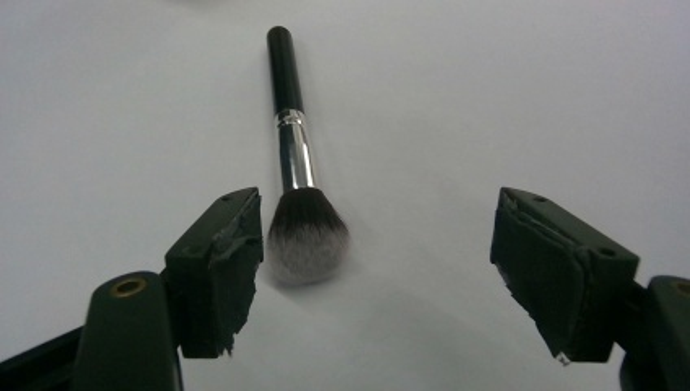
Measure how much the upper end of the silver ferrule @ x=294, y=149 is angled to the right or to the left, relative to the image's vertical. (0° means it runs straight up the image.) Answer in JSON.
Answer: {"direction": "left", "degrees": 9}
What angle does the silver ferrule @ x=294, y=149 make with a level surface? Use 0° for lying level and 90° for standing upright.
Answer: 4°.
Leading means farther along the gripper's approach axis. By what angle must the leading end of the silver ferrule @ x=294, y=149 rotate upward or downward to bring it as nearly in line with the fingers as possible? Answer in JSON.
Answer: {"turn": "down", "degrees": 39}
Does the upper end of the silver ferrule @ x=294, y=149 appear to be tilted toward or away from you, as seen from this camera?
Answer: Away.
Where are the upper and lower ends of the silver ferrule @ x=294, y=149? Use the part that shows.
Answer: x=288, y=109 and x=300, y=188
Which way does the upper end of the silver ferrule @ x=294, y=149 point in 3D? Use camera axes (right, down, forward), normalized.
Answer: (-0.19, -0.82, 0.54)
